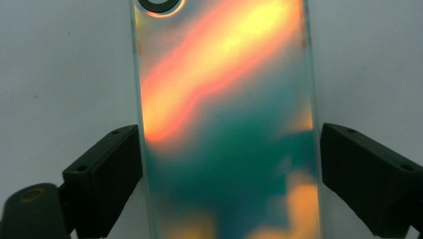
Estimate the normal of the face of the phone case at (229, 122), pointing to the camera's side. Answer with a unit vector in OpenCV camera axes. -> (-0.01, 0.02, -1.00)
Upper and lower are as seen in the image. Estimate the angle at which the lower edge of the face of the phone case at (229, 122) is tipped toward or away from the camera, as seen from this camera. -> away by 2 degrees
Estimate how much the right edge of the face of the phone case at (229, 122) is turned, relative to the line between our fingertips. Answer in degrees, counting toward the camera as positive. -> 0
